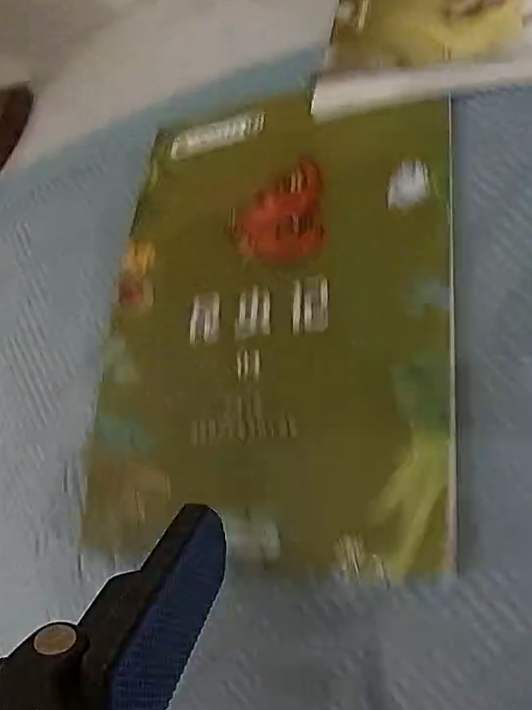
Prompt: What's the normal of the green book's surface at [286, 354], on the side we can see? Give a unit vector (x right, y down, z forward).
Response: x=-0.50, y=-0.31, z=-0.81

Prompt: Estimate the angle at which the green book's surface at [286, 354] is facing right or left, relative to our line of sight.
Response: Left by 29 degrees

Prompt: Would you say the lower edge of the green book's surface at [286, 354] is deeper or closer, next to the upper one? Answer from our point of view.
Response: Closer

